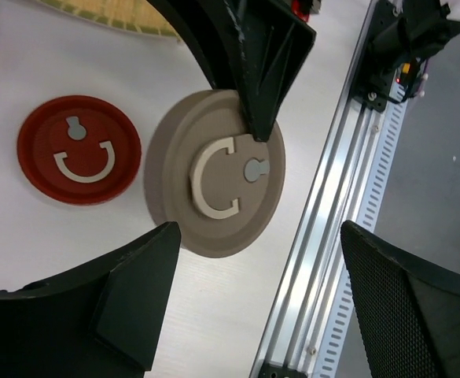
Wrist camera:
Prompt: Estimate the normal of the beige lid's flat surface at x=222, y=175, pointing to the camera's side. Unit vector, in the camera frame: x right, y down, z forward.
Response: (0.65, 0.17, -0.74)

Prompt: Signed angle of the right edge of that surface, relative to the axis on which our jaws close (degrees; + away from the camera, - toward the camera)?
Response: 46

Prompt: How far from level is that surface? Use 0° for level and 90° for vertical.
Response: 26°

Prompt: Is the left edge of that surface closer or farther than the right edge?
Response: closer

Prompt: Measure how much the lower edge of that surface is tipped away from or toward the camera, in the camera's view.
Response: 10° away from the camera

